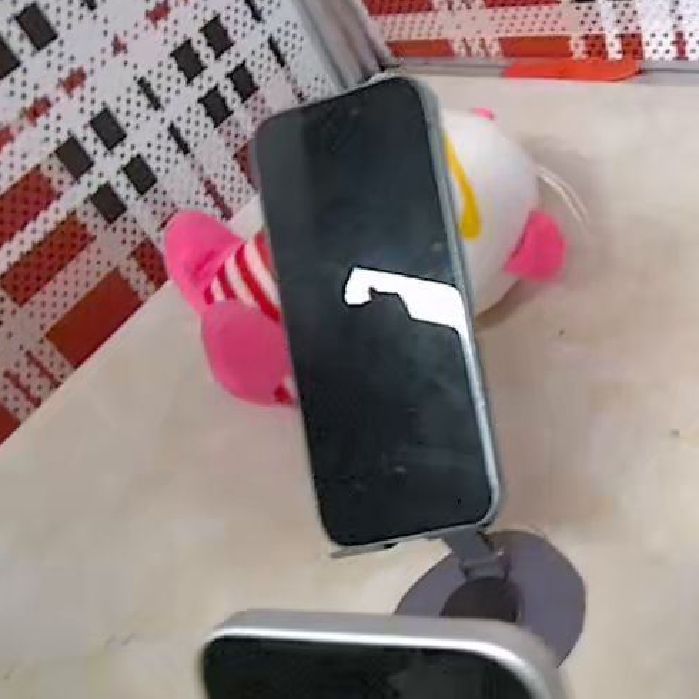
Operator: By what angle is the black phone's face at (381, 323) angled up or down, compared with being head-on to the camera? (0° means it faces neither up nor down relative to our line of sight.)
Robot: up by 4°
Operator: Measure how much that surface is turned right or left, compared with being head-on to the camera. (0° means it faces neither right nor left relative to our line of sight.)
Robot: left by 30°
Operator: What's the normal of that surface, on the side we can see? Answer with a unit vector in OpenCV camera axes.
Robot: (-0.52, -0.03, -0.85)
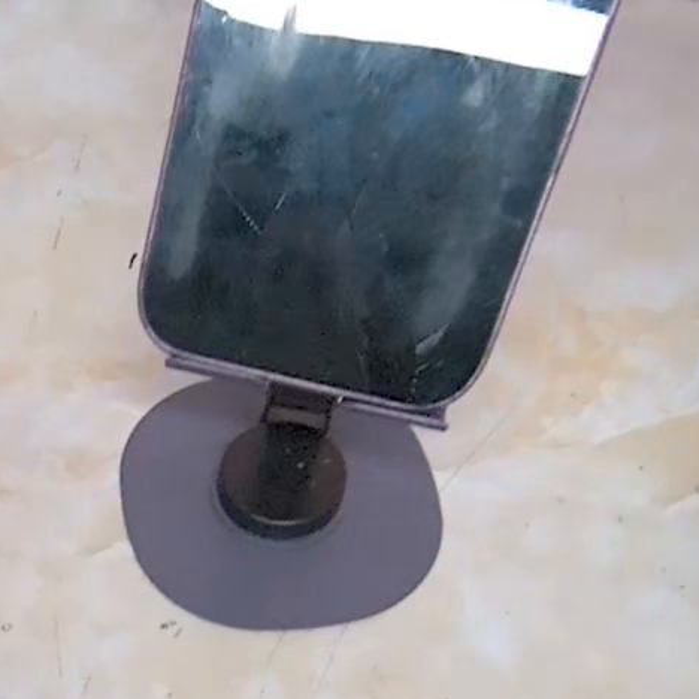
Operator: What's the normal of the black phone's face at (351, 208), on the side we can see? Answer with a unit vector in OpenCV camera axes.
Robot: (0.04, 0.05, -1.00)
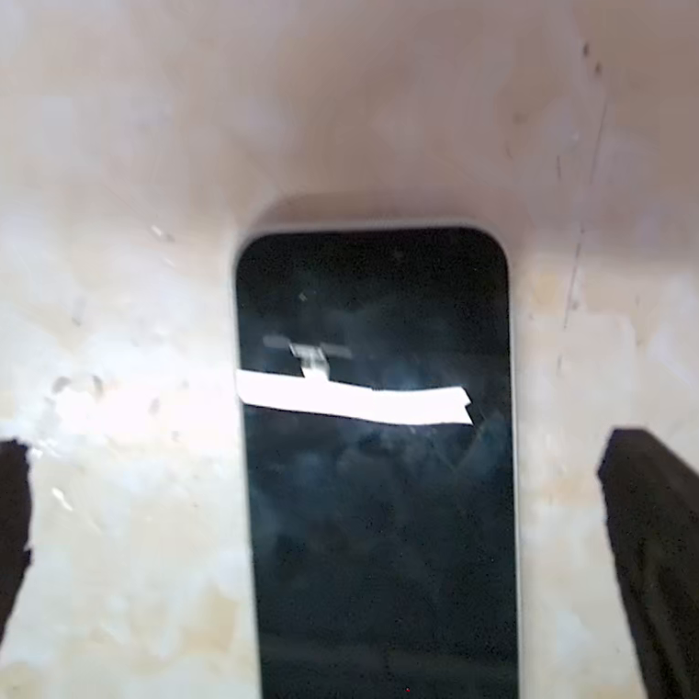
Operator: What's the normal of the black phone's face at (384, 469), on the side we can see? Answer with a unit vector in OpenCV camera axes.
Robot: (-0.04, 0.38, -0.92)
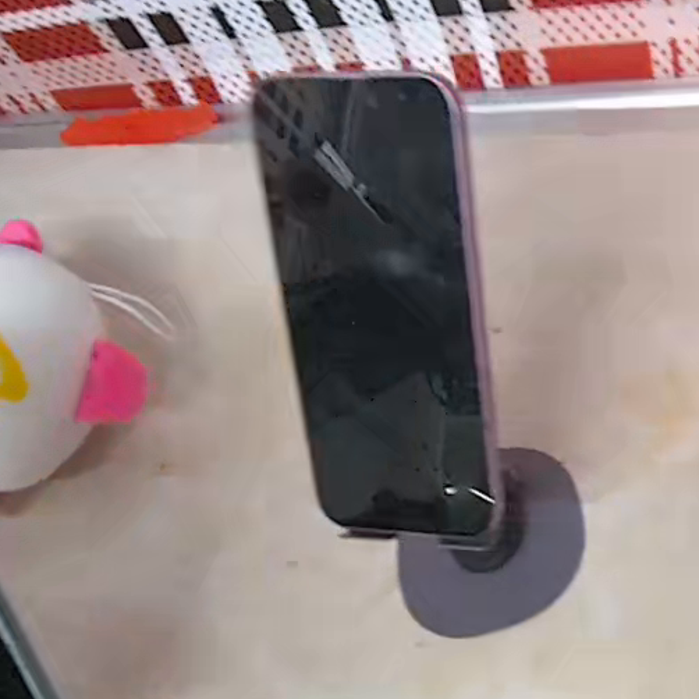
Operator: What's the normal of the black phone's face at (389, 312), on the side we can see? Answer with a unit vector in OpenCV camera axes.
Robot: (-0.49, 0.29, -0.82)
